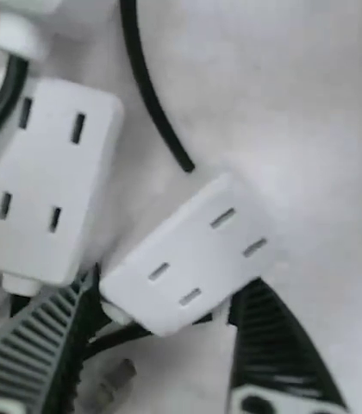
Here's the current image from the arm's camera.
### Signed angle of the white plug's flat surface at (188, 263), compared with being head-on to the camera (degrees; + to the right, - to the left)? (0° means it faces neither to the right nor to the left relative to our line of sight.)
10

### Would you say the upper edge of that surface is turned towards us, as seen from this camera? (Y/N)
Y

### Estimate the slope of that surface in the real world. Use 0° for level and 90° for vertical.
2°.

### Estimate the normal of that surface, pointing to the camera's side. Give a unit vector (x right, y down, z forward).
(0.14, 0.40, -0.90)

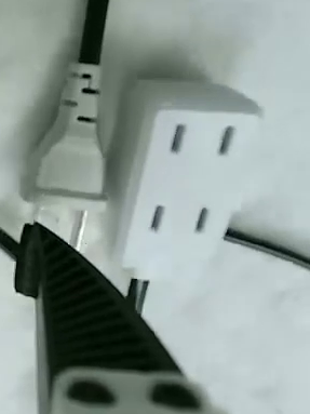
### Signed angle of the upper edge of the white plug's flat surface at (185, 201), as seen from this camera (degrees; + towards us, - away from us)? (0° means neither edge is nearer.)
29

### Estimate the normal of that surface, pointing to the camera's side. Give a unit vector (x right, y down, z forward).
(0.43, 0.44, -0.79)

